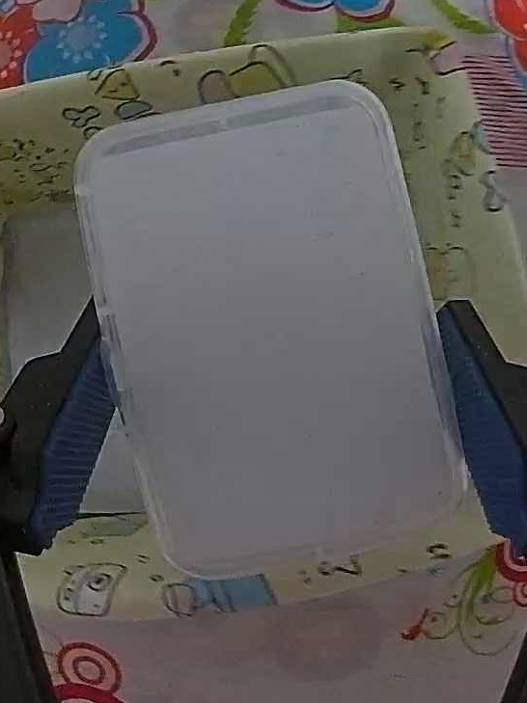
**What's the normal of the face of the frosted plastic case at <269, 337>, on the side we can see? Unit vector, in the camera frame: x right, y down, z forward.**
(-0.06, 0.14, -0.99)

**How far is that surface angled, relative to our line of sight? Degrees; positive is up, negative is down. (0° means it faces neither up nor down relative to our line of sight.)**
-7

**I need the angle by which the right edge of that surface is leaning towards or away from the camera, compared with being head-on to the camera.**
towards by 3°

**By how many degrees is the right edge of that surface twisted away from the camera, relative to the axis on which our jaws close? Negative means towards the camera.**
-3

